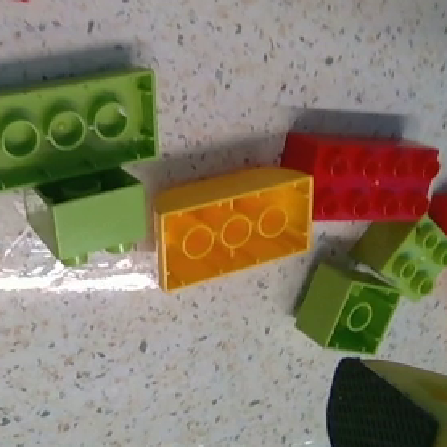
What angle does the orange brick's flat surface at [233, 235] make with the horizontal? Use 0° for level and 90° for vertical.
4 degrees
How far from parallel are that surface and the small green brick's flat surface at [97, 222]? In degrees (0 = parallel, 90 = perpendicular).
6 degrees
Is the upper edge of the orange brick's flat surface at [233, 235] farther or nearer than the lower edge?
nearer
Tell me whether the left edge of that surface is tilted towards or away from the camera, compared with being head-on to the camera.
towards
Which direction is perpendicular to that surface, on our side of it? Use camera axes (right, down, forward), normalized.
x=0.55, y=0.29, z=-0.78
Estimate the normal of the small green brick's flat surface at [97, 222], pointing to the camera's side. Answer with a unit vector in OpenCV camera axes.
x=0.54, y=0.38, z=-0.75
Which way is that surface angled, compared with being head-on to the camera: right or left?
right
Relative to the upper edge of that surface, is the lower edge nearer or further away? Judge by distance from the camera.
further away
